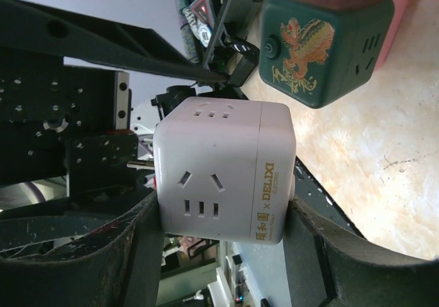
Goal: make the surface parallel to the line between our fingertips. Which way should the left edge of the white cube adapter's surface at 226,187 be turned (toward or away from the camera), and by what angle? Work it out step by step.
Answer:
Normal (right, down, forward): [-0.14, 0.37, -0.92]
Line between the fingertips: [1.00, 0.01, -0.04]
Result: Turn it toward the camera by 6°.
